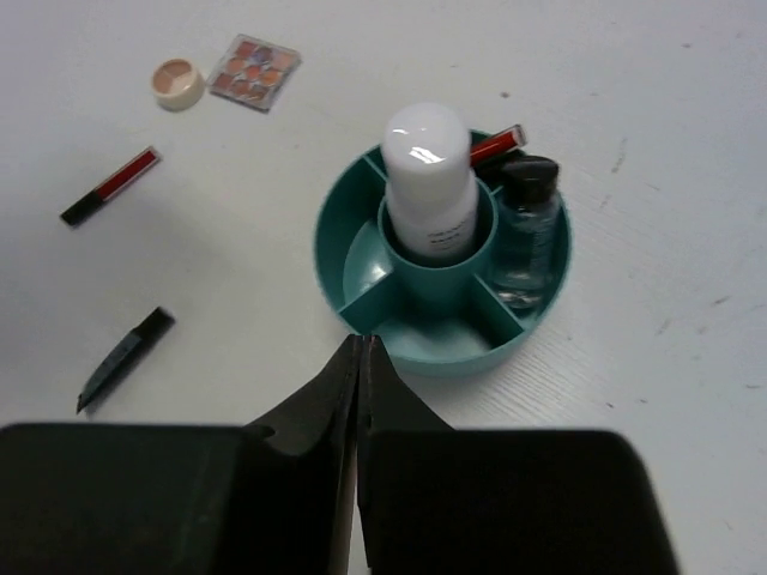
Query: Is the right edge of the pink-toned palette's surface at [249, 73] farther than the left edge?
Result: No.
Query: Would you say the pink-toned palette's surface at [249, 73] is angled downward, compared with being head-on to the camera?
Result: No.
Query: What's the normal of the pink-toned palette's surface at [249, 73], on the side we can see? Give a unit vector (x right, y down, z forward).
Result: x=-0.15, y=-0.32, z=-0.93
